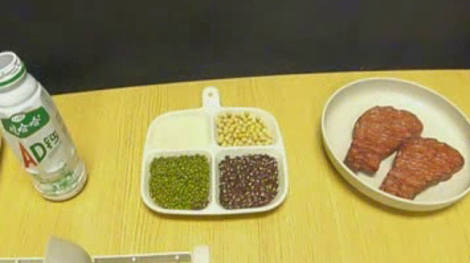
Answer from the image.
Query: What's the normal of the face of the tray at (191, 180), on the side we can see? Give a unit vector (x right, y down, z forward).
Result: (-0.01, -0.70, -0.72)
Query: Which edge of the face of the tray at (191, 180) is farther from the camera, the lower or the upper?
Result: upper
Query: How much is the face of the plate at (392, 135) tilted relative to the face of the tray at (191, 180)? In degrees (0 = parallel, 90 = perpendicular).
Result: 3 deg
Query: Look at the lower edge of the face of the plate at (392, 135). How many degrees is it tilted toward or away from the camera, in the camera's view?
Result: 43 deg toward
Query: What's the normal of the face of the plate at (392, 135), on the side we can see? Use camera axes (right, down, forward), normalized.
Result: (-0.03, -0.67, -0.74)
